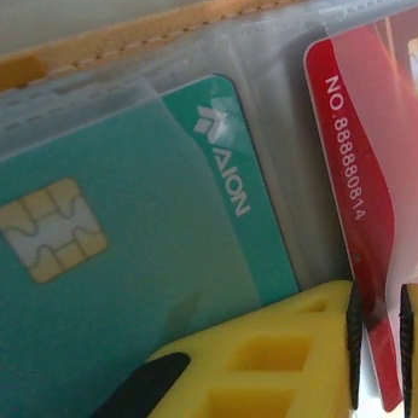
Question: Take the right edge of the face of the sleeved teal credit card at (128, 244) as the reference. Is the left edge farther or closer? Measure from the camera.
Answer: Closer.

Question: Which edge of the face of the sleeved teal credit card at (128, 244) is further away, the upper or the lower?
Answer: Lower.

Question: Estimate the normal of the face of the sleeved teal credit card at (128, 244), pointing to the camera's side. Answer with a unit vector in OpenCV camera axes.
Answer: (0.40, 0.32, -0.86)

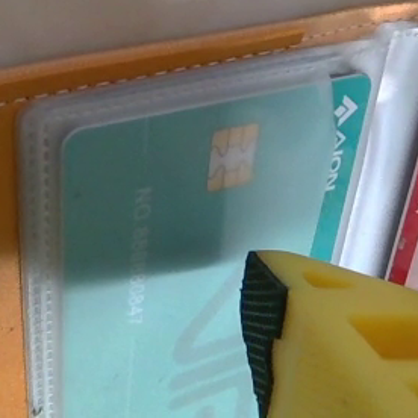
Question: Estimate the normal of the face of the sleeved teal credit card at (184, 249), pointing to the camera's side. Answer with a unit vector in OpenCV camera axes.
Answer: (0.47, 0.57, -0.67)

